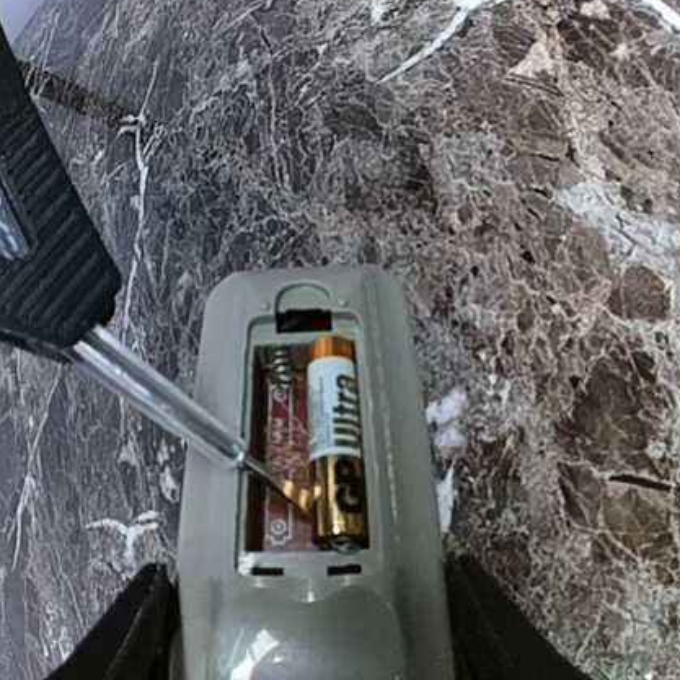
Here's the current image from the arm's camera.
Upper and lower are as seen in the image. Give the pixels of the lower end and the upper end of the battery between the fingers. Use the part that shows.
(340, 551) and (330, 336)
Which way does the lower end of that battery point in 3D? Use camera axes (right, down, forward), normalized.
[0.05, 0.83, -0.55]
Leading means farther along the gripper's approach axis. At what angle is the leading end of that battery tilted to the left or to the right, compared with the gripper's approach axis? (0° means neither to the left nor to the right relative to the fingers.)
0 deg
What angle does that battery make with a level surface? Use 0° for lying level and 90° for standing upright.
17 deg
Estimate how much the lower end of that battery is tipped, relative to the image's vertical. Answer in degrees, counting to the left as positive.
-3
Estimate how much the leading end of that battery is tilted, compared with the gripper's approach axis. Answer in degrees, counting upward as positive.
27
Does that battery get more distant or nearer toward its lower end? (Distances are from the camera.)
nearer
